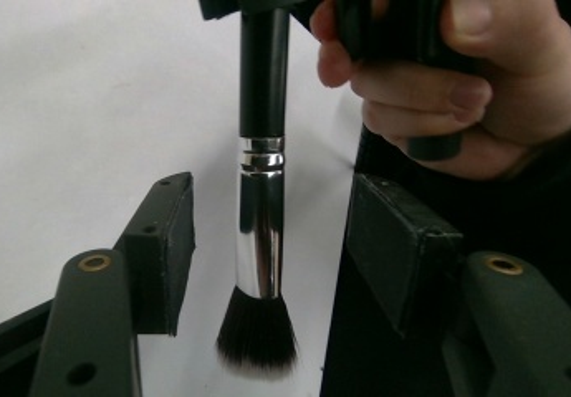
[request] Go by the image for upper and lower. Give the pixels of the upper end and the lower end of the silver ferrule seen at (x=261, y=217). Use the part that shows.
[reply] (x=262, y=137) and (x=260, y=298)
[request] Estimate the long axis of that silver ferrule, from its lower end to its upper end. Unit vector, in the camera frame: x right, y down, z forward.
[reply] [0.03, -0.97, -0.23]
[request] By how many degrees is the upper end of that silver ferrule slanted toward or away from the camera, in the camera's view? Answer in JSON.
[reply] {"direction": "toward", "degrees": 17}
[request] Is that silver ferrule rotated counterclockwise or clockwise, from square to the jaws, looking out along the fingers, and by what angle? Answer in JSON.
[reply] {"direction": "none", "degrees": 0}
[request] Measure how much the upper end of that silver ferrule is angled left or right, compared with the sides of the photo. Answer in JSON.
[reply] {"direction": "right", "degrees": 1}
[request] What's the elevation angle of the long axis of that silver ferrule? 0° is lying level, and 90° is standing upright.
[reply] 38°
